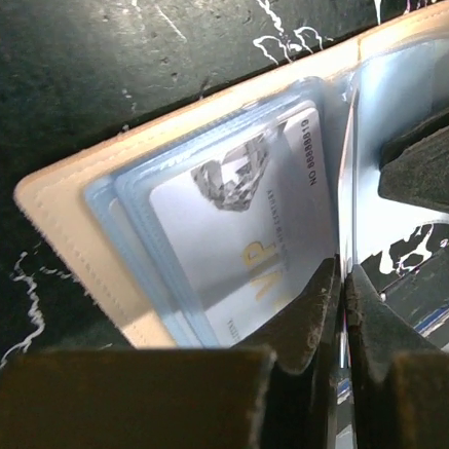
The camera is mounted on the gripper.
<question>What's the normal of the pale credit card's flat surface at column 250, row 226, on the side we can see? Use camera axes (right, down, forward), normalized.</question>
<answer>[0.44, 0.51, -0.74]</answer>
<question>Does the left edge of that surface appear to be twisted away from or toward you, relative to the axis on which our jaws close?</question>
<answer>toward</answer>
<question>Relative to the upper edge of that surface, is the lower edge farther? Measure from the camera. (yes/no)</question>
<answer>yes</answer>
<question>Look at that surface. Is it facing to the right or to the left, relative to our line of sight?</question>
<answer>right</answer>
